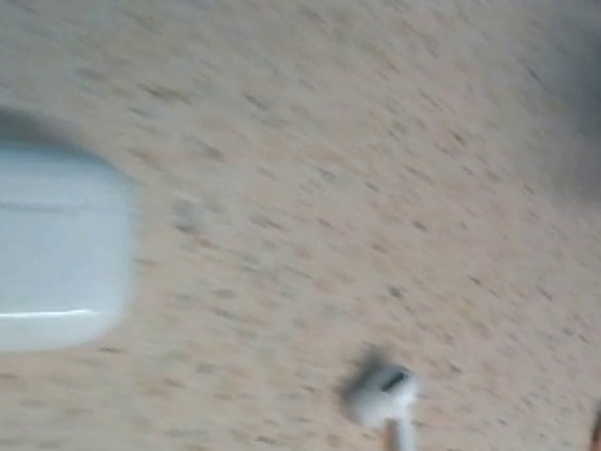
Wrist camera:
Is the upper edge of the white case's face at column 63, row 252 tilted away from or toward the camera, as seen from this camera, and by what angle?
away by 1°
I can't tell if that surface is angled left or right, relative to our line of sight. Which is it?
right
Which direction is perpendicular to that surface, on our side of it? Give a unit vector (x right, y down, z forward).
x=0.58, y=-0.04, z=-0.82
